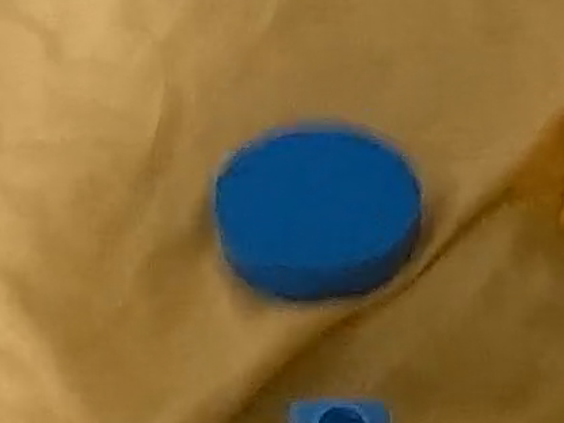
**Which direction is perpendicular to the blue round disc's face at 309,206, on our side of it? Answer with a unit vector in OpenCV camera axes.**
[-0.02, -0.60, -0.80]

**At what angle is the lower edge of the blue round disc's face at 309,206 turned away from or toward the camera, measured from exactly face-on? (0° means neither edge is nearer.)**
37° toward

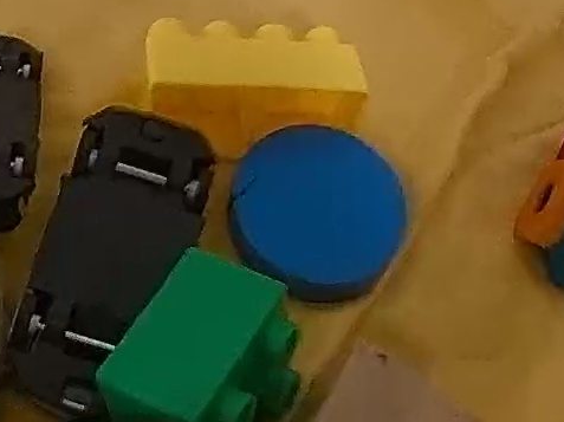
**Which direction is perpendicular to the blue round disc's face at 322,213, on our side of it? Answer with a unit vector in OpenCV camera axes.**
[0.21, -0.51, -0.83]

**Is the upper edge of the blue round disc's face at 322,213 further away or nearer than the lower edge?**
further away

